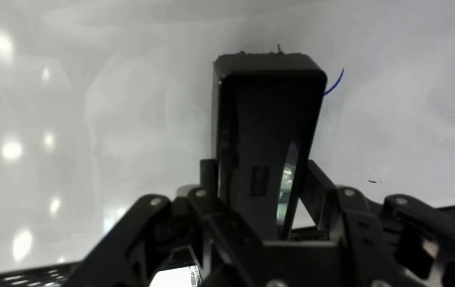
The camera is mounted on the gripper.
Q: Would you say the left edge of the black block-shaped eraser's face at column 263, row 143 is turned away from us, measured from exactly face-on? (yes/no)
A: no
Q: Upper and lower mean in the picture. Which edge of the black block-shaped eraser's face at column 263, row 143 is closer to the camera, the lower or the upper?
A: the upper edge
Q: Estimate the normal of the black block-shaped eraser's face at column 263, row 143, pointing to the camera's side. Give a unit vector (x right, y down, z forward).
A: [0.13, 0.47, -0.87]
